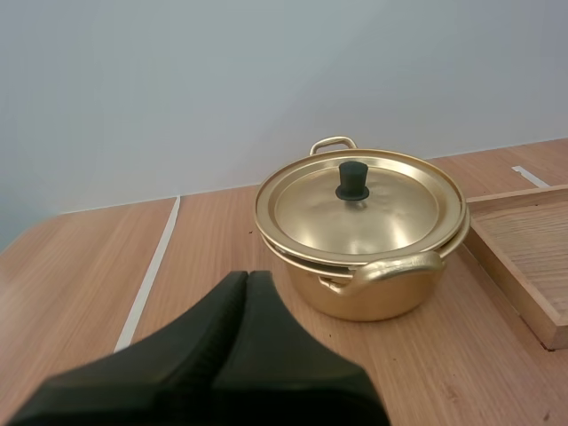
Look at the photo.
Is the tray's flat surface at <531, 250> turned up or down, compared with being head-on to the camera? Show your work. Normal (right, down, forward): x=-0.15, y=-0.83, z=-0.54
Result: up
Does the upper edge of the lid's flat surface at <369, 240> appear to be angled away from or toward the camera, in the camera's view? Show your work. Normal (right, down, forward): x=-0.12, y=-0.83, z=-0.55
Result: away
